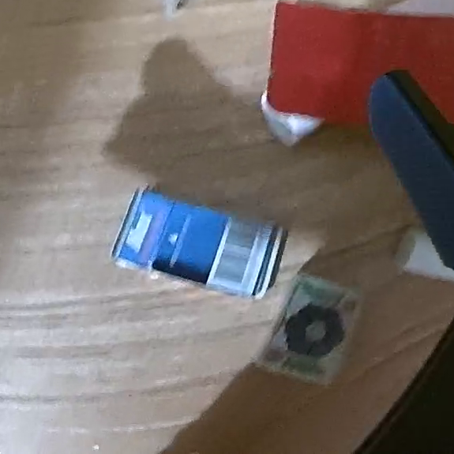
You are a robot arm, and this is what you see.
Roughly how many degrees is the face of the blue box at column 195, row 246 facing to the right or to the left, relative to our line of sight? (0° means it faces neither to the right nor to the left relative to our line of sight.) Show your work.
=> Normal (right, down, forward): x=0.09, y=-0.14, z=-0.99
Result: To the right by 2 degrees.
